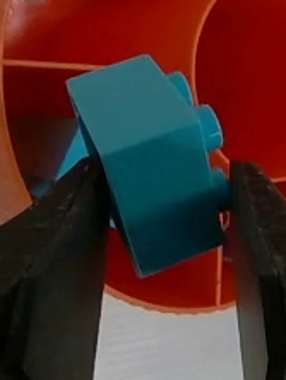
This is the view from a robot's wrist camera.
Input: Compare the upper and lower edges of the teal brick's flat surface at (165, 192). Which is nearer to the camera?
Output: Upper
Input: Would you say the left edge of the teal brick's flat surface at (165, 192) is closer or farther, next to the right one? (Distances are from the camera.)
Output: Closer
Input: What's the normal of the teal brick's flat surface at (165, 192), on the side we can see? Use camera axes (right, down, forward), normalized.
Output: x=0.17, y=0.49, z=-0.86
